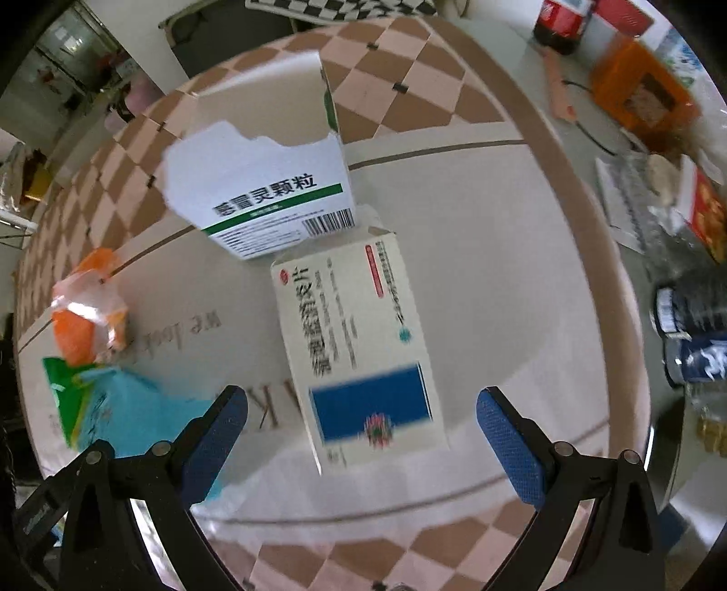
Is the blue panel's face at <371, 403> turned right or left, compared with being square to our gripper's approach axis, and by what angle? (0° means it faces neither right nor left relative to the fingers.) 4° left.
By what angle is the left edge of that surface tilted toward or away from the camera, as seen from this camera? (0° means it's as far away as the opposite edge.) 1° away from the camera.
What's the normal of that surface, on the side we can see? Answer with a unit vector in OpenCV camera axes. (-0.05, -0.15, -0.99)
